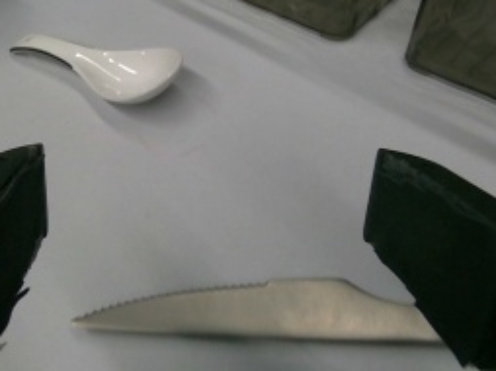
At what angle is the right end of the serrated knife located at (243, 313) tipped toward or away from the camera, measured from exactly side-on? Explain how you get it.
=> Ends: right (434, 310); left (73, 315)
Axis, left to right (right, down, forward): [1.00, -0.08, 0.00]
Result: Toward by 2°
